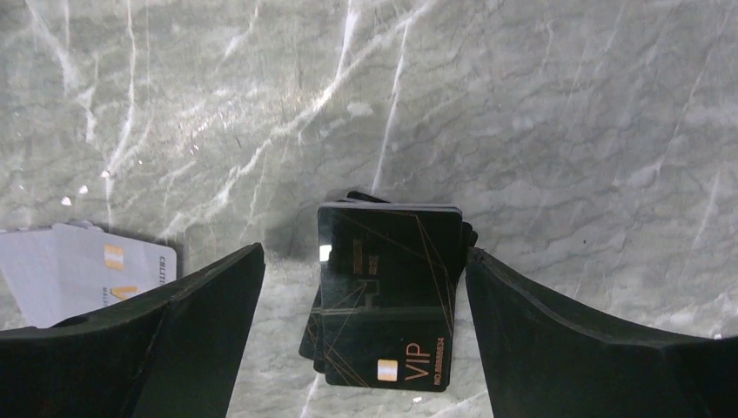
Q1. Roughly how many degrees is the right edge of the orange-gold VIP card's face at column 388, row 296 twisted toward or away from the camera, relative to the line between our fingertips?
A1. 3 deg toward the camera

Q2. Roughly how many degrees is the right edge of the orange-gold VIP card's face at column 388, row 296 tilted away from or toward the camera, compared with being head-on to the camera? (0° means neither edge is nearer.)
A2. 2 deg toward the camera

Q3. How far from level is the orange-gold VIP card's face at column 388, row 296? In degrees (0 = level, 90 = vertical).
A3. 1 deg

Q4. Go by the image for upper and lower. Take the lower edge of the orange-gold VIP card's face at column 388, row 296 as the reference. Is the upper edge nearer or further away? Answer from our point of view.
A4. nearer

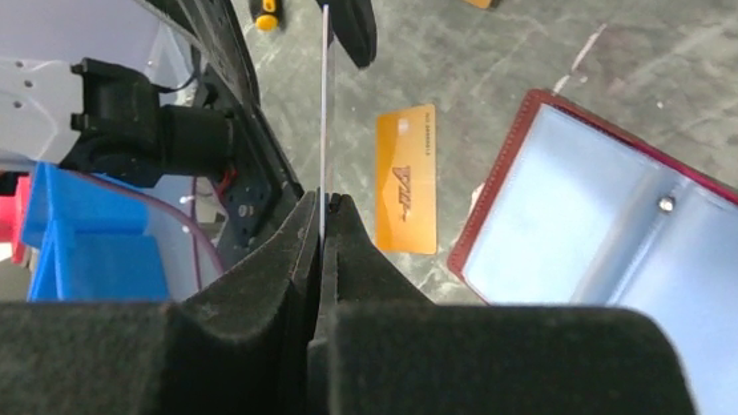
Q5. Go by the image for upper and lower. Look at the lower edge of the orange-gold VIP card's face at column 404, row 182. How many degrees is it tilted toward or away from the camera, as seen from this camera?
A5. 4 deg toward the camera

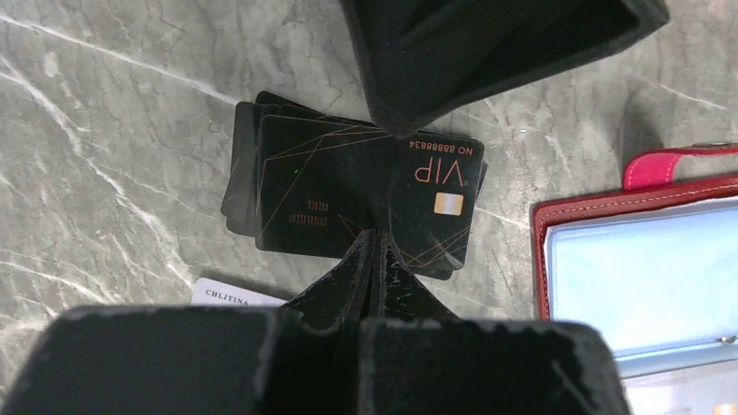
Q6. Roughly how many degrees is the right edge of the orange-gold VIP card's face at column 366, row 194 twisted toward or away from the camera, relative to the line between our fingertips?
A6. 3 deg away from the camera

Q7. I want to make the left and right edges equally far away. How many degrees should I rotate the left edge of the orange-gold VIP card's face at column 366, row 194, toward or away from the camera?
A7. turn it 1 deg toward the camera

